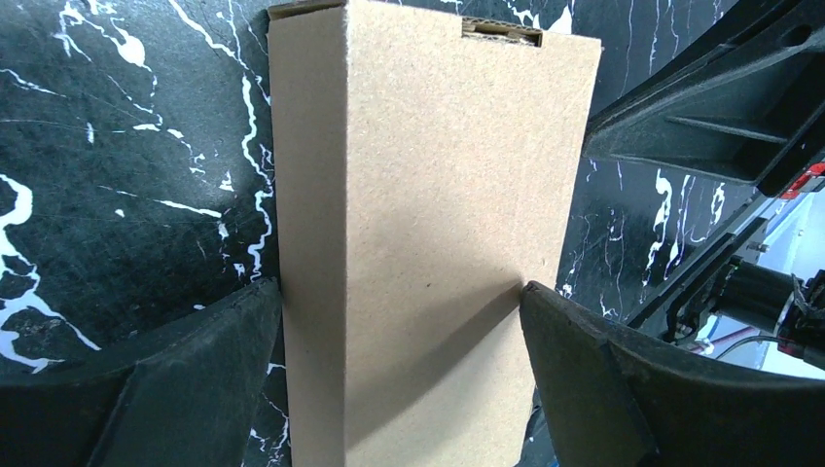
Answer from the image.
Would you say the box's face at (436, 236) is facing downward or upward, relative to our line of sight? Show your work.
Normal (right, down, forward): (0.59, 0.32, -0.74)
Result: Down.
